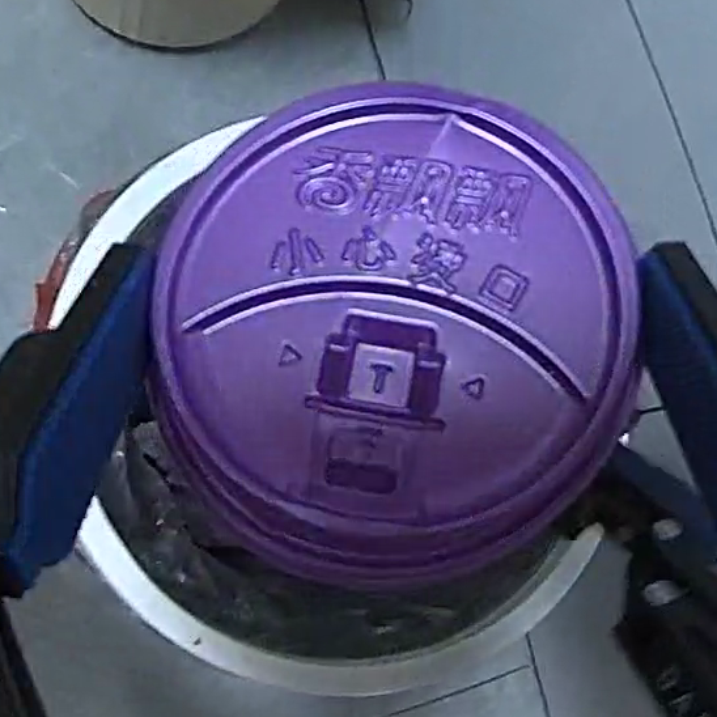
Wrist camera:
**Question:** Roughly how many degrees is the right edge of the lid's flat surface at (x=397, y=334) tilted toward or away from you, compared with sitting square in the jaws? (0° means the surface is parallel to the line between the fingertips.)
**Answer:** 0°

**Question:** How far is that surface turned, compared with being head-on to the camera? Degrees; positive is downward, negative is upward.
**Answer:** -12

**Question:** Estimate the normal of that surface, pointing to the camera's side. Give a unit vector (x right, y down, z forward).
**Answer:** (-0.02, -0.17, -0.99)

